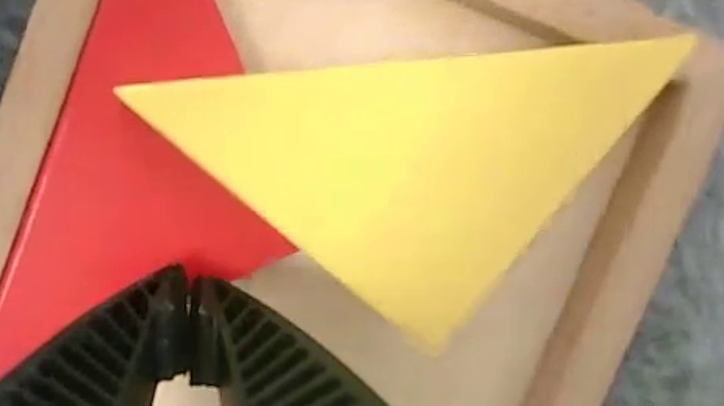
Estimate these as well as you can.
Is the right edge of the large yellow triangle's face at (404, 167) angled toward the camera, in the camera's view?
No.
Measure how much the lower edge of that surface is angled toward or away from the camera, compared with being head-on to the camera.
4 degrees away.
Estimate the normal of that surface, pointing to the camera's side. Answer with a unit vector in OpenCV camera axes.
[0.27, 0.12, -0.96]
